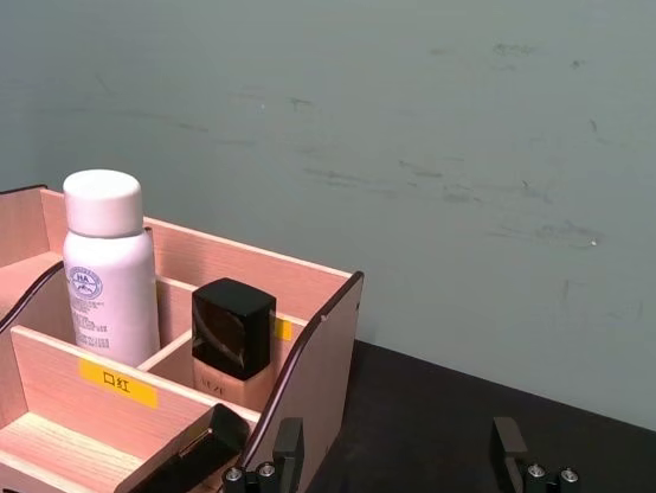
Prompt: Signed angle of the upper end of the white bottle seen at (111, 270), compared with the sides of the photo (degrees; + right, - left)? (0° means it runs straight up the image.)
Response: -8

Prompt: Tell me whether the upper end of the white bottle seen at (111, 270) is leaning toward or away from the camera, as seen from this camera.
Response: toward the camera

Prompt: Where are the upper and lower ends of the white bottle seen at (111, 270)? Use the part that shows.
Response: (97, 169) and (124, 367)

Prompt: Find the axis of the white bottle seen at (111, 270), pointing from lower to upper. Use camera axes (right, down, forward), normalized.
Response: [0.02, -0.97, -0.25]

